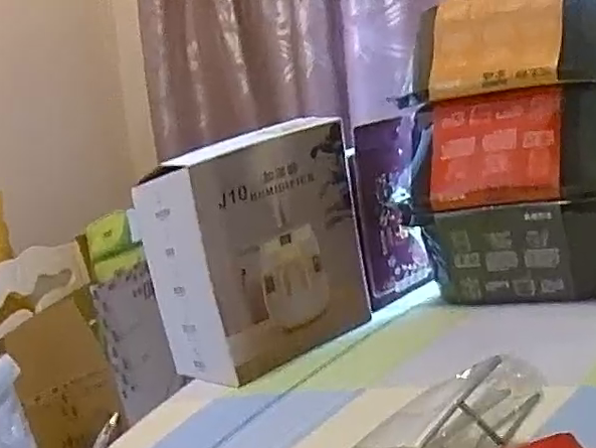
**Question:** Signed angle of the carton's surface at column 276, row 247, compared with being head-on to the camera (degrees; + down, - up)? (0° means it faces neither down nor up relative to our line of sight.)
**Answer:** 0

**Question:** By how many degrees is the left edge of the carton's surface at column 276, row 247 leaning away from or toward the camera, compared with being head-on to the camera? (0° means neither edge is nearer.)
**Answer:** Toward by 28°.

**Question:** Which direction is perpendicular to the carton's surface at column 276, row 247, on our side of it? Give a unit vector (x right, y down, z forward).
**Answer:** [0.50, -0.02, -0.87]

